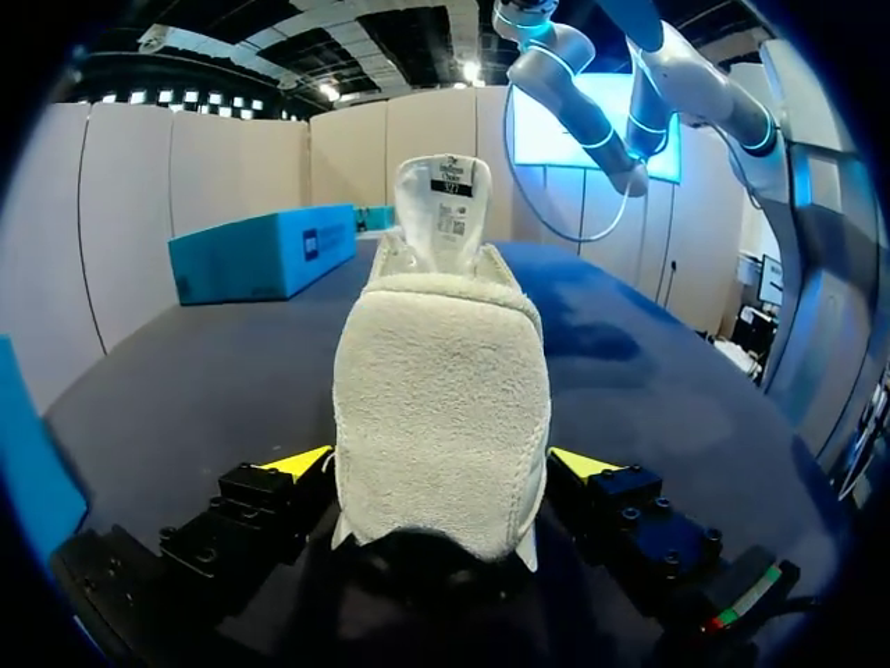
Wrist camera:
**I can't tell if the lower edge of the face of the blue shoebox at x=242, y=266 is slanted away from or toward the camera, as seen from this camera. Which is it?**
away

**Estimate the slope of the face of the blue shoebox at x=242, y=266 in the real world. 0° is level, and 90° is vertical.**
88°

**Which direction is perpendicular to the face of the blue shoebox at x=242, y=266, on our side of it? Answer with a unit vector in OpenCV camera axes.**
[-0.01, 0.47, -0.88]

